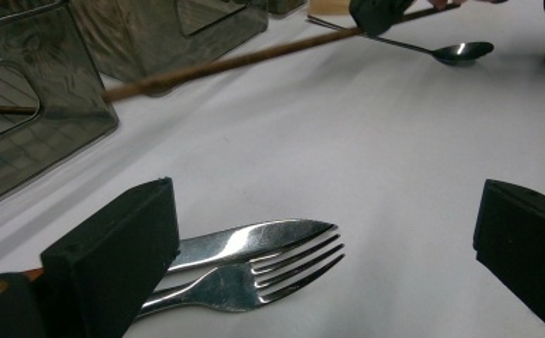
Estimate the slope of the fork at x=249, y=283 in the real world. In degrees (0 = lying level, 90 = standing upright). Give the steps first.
Ends: right x=347, y=263; left x=137, y=306
Axis, left to right (right, down, forward): (0.98, -0.11, 0.19)
Up: (0.01, -0.66, -0.75)
Result: 3 deg

